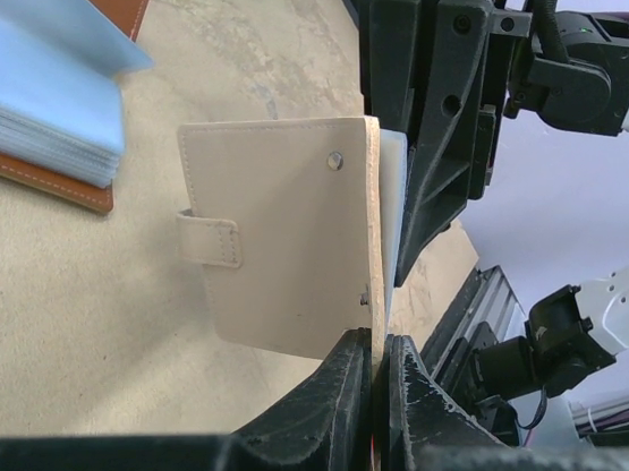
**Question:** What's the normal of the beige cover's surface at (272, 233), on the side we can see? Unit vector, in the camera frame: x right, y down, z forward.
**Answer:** [-0.49, 0.31, -0.81]

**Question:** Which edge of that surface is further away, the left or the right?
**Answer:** the left edge

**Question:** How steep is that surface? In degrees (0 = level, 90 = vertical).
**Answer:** 87°

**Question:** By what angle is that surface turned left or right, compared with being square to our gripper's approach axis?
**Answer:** 22° left

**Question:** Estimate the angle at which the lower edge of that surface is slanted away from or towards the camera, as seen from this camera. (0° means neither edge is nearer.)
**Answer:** 22° away from the camera

